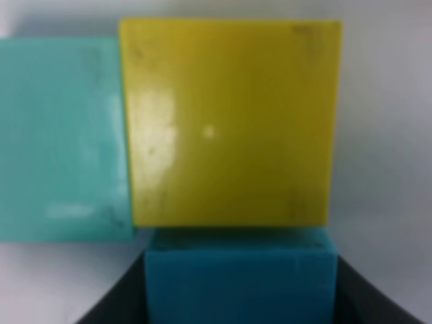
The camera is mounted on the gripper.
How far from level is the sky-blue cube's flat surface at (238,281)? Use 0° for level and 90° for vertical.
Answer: 3°
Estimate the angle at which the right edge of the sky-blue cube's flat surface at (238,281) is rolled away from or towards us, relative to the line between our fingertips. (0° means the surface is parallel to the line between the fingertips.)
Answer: 1° towards us
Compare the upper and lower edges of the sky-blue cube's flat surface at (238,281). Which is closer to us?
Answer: the upper edge
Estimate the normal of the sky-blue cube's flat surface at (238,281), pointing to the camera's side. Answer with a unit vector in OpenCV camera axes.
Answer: x=-0.01, y=0.27, z=-0.96
